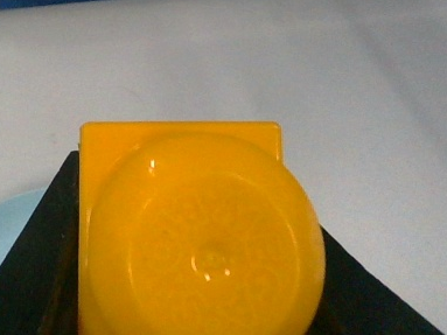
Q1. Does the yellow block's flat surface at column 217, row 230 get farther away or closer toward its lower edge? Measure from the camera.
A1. closer

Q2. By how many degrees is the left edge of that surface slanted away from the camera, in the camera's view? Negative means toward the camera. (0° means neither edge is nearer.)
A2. -11

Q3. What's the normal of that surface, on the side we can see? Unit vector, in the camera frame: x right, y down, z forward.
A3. x=0.20, y=-0.28, z=-0.94

